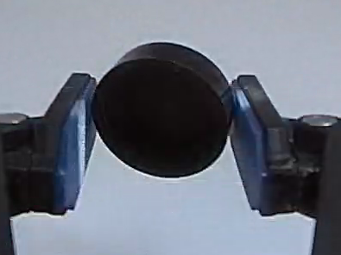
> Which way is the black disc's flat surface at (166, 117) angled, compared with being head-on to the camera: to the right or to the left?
To the left.
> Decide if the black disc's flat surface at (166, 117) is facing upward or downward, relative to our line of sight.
Downward.
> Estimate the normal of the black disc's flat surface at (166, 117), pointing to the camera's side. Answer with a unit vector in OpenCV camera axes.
x=-0.15, y=0.39, z=-0.91
